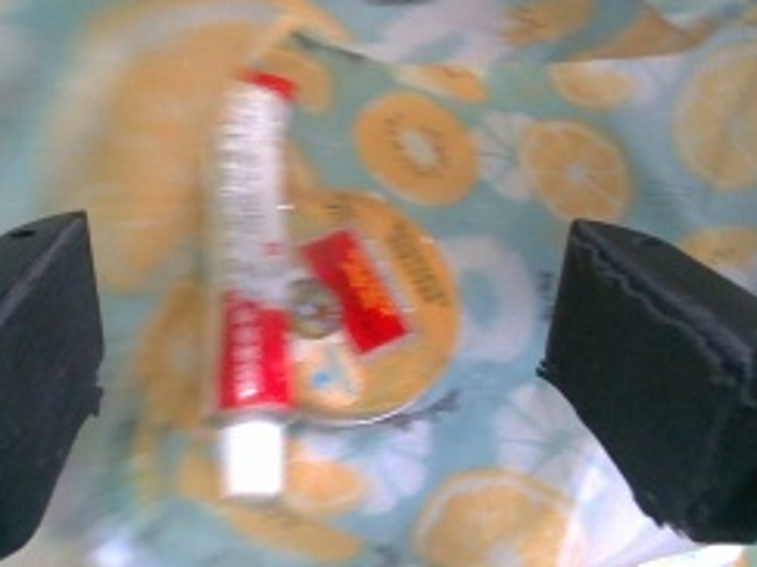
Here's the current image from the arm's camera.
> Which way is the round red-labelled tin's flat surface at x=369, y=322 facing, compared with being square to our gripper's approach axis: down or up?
Up.
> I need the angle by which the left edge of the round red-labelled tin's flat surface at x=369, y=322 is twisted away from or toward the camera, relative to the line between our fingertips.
13° toward.
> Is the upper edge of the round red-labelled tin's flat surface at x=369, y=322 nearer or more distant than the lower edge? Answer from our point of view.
More distant.
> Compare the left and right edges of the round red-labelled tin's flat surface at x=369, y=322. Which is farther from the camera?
Right.
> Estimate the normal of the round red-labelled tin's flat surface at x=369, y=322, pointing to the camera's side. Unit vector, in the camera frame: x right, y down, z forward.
x=0.35, y=-0.40, z=-0.85
